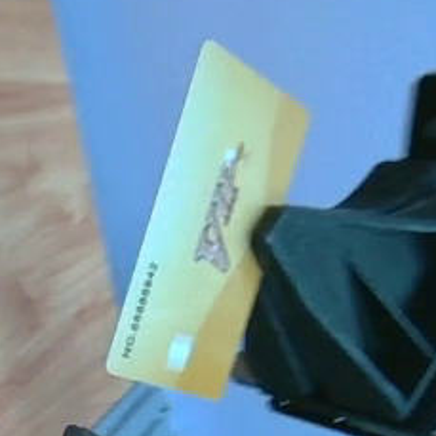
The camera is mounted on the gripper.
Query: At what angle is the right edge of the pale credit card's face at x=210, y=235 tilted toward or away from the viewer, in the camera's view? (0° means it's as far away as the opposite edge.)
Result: 54° away
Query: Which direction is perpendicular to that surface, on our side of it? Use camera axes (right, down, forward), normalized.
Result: [0.80, 0.13, -0.58]
